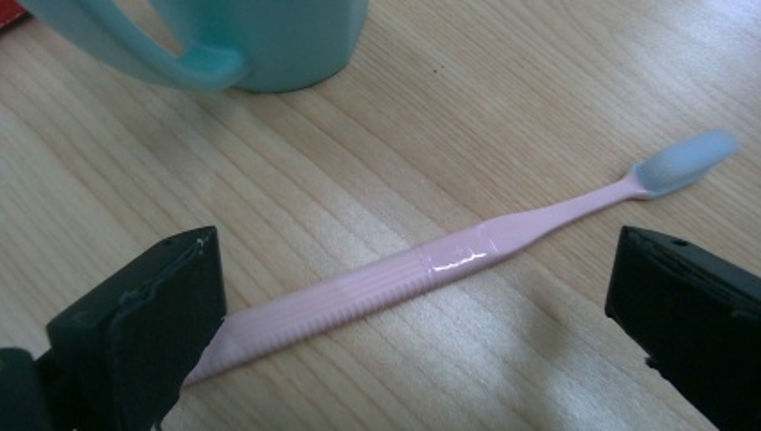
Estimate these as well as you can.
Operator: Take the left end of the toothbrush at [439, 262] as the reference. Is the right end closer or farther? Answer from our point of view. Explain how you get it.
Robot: Ends: right [739, 147]; left [179, 361]
Axis, left to right (right, down, forward): (0.93, -0.33, 0.14)
Result: farther
